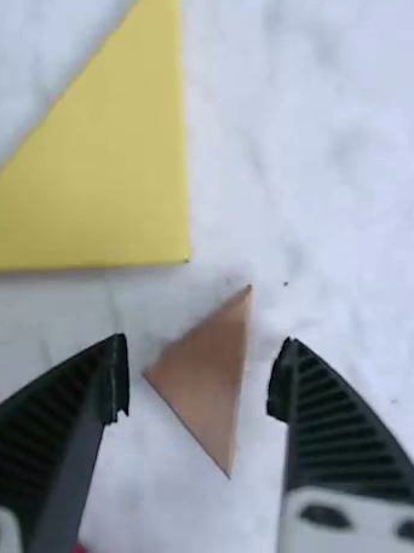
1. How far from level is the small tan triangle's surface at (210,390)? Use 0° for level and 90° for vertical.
5 degrees
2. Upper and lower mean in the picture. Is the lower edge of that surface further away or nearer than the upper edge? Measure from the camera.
further away
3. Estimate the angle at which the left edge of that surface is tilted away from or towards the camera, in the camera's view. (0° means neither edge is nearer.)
2 degrees towards
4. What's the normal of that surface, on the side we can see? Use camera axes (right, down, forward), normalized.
(0.04, 0.22, -0.98)
